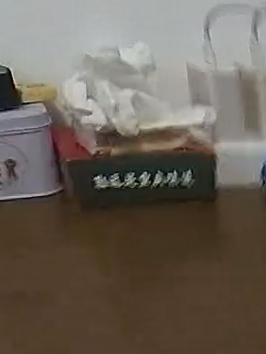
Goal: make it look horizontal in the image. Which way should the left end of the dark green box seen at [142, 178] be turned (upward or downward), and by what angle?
turn it up by 3 degrees
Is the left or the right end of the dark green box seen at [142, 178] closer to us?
left
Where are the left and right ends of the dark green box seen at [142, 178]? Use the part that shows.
[66, 185] and [218, 175]
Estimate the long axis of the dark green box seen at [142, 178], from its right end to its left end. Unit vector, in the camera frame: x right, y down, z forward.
[-0.97, 0.13, -0.19]
